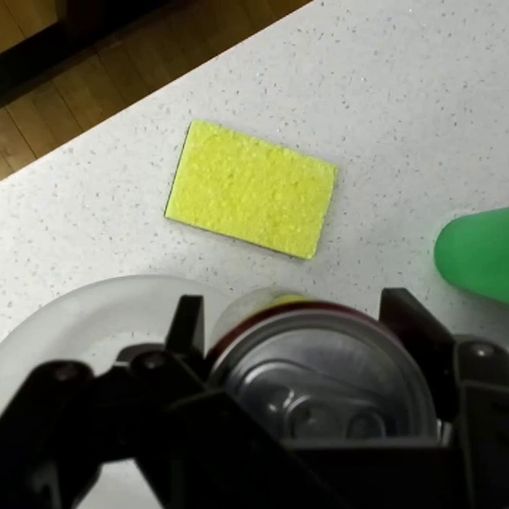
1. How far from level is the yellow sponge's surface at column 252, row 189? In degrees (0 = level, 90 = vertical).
3°
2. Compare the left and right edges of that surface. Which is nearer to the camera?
left
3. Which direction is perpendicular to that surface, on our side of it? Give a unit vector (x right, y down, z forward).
x=0.29, y=0.06, z=-0.96
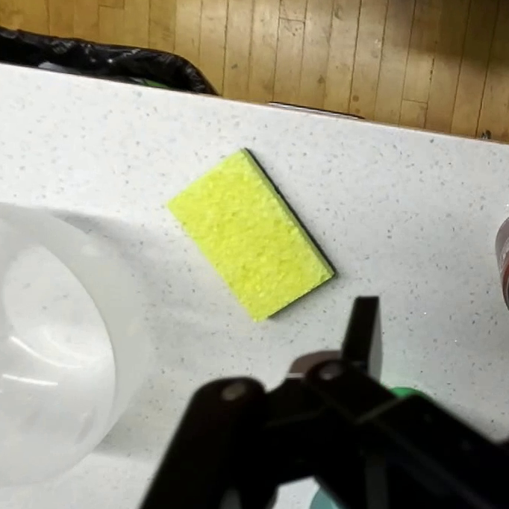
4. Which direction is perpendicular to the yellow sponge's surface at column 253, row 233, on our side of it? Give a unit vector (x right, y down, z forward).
x=-0.36, y=0.24, z=-0.90
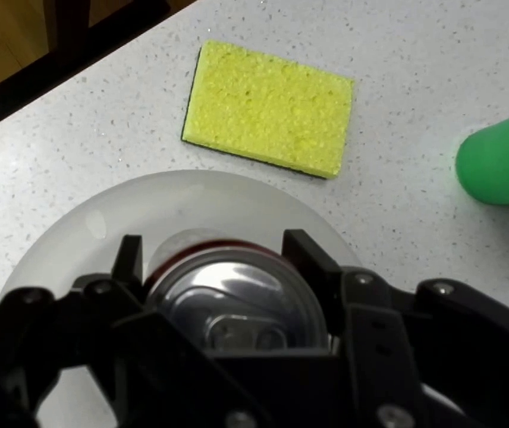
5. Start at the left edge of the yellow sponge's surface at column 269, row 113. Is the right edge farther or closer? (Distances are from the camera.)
farther
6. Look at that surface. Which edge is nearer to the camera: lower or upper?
lower
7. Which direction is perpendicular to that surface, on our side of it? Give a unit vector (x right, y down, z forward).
x=0.41, y=-0.07, z=-0.91
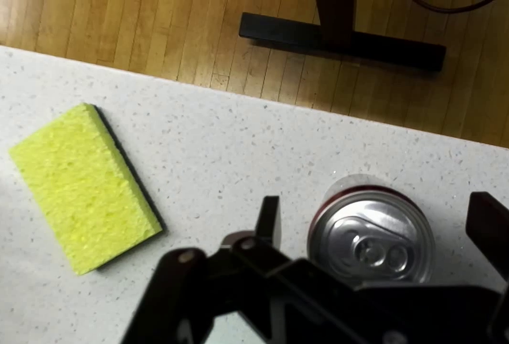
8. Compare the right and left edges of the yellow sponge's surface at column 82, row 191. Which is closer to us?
right
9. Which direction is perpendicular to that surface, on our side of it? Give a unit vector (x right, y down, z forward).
x=-0.25, y=0.02, z=-0.97
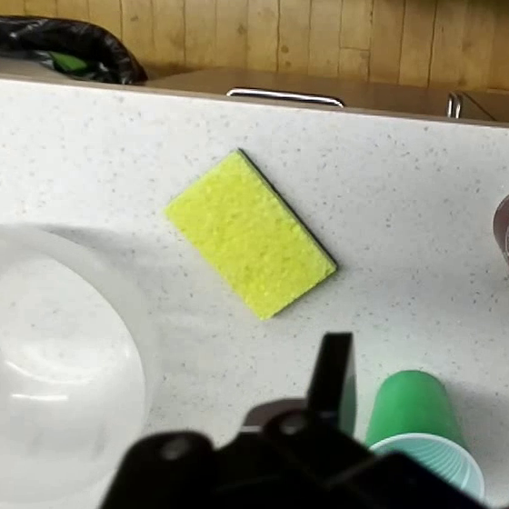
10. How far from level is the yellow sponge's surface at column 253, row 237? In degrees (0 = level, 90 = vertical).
0°
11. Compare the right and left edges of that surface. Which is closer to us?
right
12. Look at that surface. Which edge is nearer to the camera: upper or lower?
upper
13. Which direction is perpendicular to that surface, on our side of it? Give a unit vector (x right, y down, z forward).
x=-0.19, y=0.31, z=-0.93
